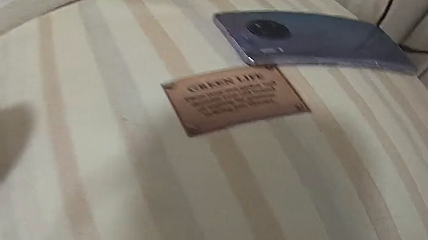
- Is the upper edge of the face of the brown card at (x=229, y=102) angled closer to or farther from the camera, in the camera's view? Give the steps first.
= Normal (right, down, forward): [0.04, -0.64, -0.76]
Result: farther
